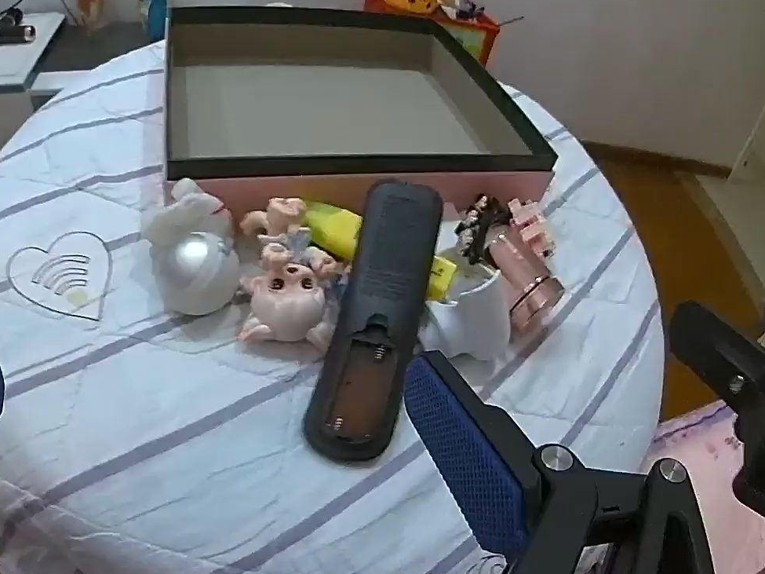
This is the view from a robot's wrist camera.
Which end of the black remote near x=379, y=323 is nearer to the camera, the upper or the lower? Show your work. Ends: lower x=339, y=461; upper x=407, y=182
Axis, upper to lower (right, down, forward): x=-0.20, y=0.91, z=-0.35
Result: Lower
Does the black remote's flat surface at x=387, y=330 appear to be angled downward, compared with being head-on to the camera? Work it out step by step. Normal (right, down, forward): x=0.20, y=-0.31, z=-0.93
Result: No
